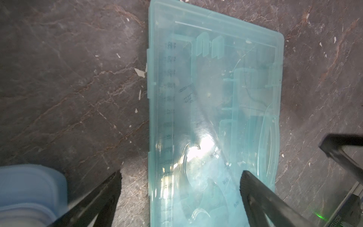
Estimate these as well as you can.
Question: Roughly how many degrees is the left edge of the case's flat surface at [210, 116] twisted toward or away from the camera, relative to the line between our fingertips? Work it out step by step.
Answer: Normal (right, down, forward): x=0.37, y=0.11, z=-0.92
Line between the fingertips: x=1.00, y=0.00, z=0.00
Result: toward by 22°

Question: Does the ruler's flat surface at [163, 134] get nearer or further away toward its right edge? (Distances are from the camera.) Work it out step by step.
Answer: Normal (right, down, forward): x=0.37, y=0.11, z=-0.92
Result: further away

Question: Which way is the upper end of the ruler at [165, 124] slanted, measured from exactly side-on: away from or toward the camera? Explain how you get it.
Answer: Ends: upper [166, 38]; lower [163, 226]
Axis, lower to upper (right, down, forward): x=0.03, y=-0.99, z=-0.11
Result: toward

